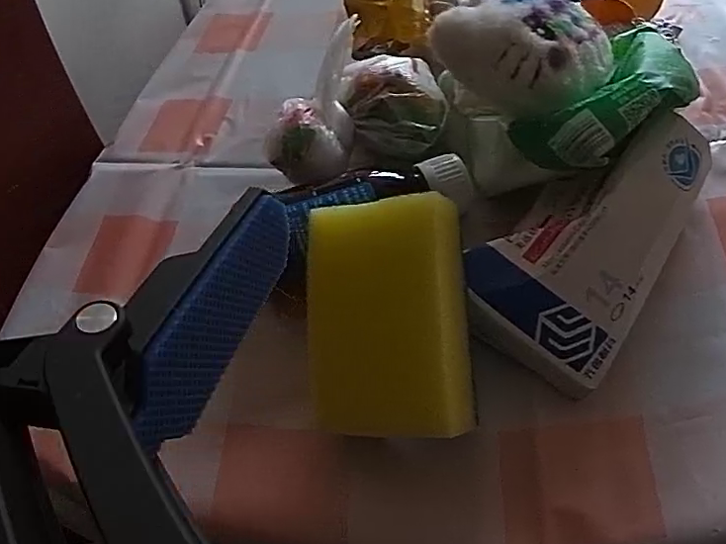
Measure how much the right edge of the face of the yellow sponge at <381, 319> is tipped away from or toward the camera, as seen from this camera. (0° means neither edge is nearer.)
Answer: toward the camera by 29 degrees
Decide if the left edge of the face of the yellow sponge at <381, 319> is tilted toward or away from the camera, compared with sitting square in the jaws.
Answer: away from the camera
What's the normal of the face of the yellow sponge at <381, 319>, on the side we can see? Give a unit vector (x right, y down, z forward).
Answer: (-0.51, -0.14, -0.85)
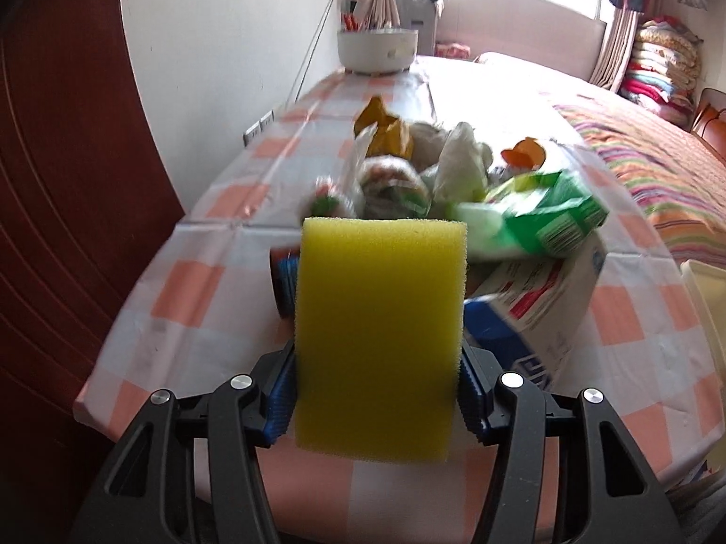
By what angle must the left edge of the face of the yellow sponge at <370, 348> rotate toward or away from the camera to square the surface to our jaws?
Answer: turn it toward the camera by 8 degrees
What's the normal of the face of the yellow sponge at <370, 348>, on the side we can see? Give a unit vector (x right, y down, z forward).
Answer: (-0.17, -0.08, -0.98)
